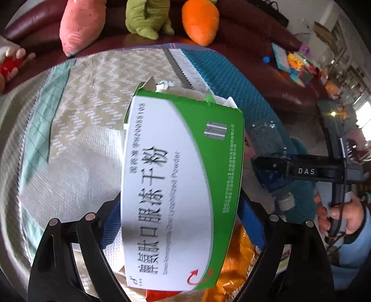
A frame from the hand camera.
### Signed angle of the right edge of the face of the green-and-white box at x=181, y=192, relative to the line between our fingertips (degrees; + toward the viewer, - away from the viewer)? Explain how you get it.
Normal (right, down, forward): [0.20, -0.06, -0.98]
Line between the fingertips: [1.00, 0.01, 0.04]
Result: -9

